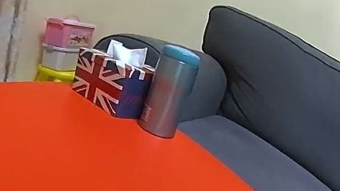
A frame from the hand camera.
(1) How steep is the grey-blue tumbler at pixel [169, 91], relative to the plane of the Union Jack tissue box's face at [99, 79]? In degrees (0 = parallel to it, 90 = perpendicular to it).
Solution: 1 degree
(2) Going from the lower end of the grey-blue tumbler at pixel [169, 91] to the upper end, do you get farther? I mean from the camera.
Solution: no
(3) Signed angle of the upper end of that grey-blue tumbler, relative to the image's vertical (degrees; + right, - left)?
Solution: 19
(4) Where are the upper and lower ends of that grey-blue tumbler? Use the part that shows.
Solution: [183, 47] and [154, 134]
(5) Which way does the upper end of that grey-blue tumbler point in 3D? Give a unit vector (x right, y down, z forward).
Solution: [0.34, -0.92, -0.19]
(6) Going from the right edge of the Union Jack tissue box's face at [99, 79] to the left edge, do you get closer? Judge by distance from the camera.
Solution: no
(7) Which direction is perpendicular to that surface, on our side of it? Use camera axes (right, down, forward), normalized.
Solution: [-0.68, -0.08, -0.73]
